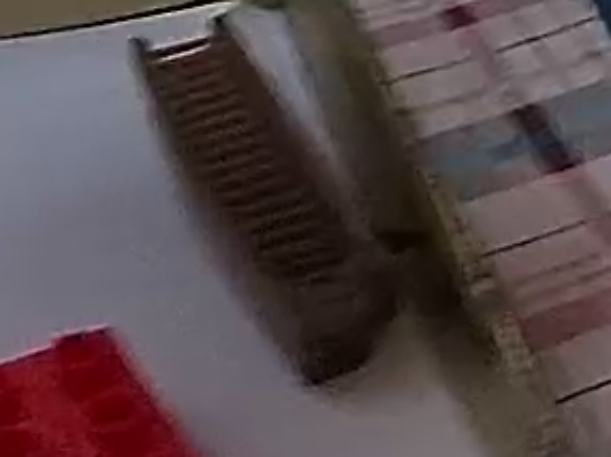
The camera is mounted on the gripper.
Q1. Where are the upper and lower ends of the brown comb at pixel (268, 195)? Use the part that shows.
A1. (172, 23) and (366, 363)

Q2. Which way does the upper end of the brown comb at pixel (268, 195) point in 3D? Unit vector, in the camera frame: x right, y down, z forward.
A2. [-0.36, -0.63, 0.69]

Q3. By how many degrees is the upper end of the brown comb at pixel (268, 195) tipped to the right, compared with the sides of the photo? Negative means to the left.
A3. -30

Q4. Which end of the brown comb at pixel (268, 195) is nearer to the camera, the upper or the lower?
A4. lower

